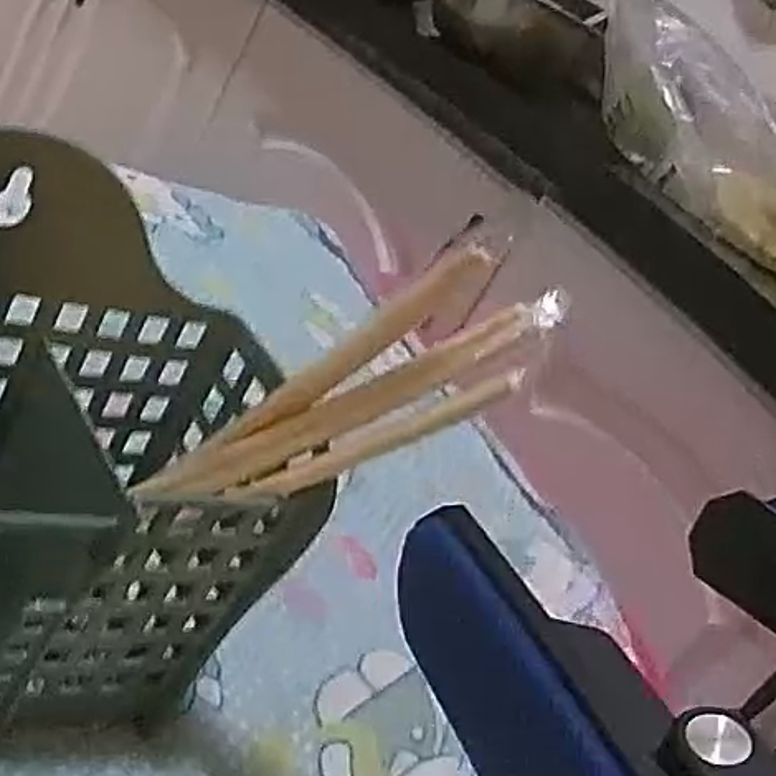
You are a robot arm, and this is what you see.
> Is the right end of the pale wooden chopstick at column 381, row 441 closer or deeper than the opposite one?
Closer
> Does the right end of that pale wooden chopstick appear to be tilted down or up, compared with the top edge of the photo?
Up
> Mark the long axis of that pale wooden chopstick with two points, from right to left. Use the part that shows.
column 527, row 374 and column 232, row 503
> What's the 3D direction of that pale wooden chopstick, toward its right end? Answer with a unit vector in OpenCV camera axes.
[0.89, -0.39, -0.24]
